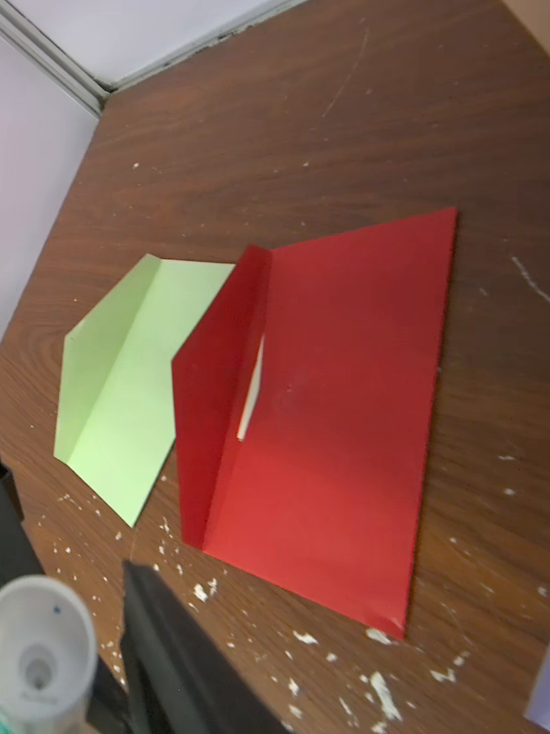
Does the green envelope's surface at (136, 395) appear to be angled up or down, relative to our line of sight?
up
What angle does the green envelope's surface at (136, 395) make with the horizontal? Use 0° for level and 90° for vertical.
3 degrees
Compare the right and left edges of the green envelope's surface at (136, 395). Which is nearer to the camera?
the right edge
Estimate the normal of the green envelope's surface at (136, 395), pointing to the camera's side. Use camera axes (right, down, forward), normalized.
(-0.45, -0.38, -0.81)
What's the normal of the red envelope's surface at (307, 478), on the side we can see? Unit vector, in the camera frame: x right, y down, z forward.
(-0.50, -0.36, -0.79)
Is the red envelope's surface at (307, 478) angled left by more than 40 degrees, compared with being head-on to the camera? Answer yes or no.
no
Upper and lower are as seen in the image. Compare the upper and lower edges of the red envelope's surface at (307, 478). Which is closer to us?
the lower edge
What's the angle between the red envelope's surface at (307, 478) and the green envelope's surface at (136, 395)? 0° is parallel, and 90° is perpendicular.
3 degrees
